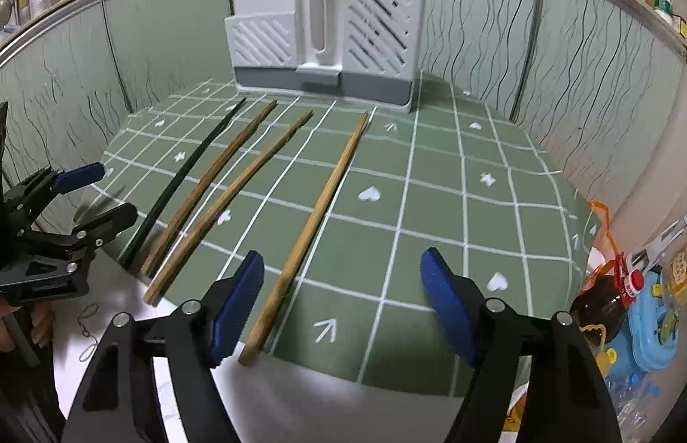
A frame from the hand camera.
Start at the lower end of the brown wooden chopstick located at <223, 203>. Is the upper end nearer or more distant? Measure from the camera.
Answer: More distant
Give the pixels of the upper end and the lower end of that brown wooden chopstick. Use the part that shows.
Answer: <311, 110> and <145, 302>
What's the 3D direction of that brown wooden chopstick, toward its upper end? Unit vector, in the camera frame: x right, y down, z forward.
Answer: x=0.38, y=-0.73, z=0.57
